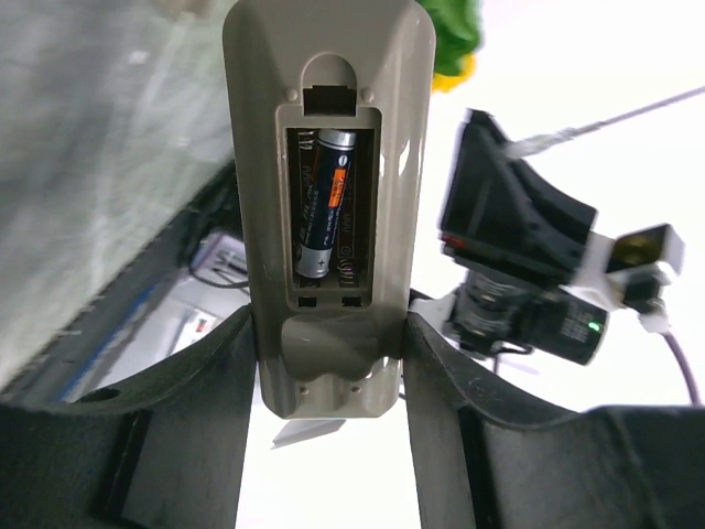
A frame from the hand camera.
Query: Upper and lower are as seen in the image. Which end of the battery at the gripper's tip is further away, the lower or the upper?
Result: The lower end.
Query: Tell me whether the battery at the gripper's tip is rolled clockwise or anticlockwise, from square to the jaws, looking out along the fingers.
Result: Clockwise.
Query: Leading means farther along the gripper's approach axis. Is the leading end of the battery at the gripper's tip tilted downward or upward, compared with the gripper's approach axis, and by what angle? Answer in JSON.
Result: {"direction": "up", "degrees": 67}
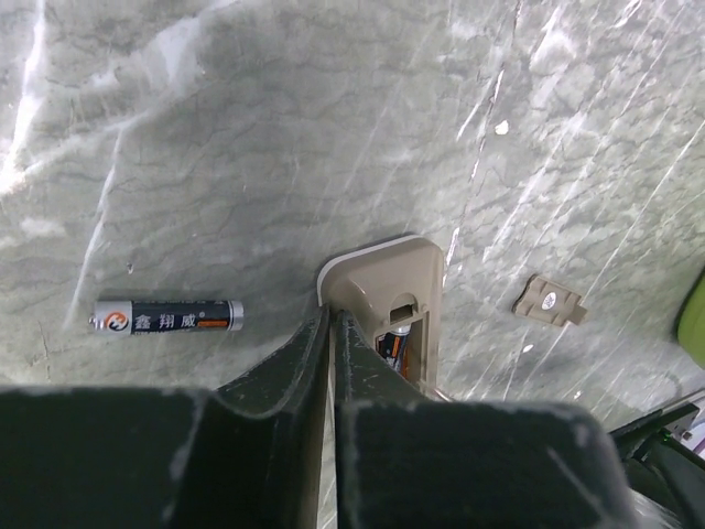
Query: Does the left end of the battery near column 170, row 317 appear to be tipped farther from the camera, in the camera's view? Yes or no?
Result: No.
